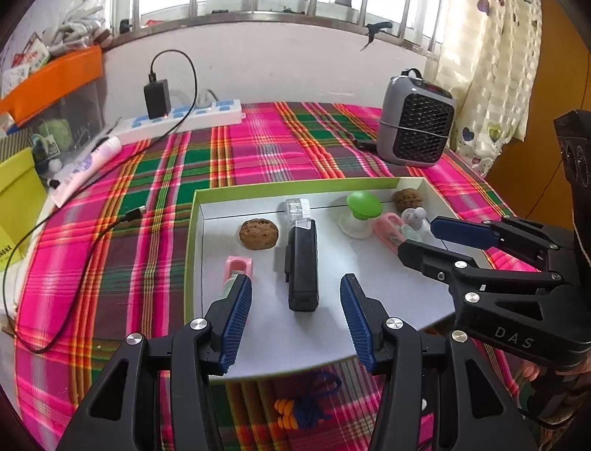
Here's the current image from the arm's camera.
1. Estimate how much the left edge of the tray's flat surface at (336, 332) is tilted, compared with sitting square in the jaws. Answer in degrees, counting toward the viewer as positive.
5
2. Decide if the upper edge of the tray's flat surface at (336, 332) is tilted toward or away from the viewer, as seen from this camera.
Away.
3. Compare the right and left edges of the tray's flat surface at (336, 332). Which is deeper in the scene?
Right.
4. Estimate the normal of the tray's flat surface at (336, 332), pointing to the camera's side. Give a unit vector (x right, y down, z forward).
x=0.10, y=-0.66, z=-0.74
